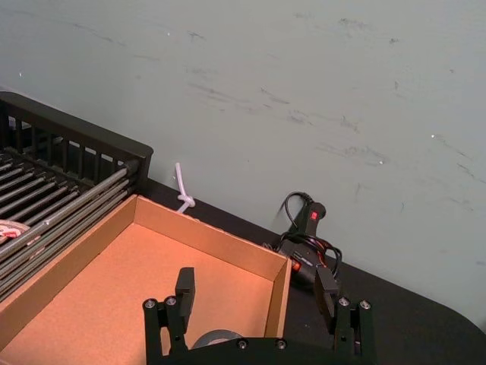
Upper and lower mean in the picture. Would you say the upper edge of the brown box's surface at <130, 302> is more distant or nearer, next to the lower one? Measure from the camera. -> More distant
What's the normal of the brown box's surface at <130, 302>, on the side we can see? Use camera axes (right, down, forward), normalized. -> (0.29, -0.84, -0.46)
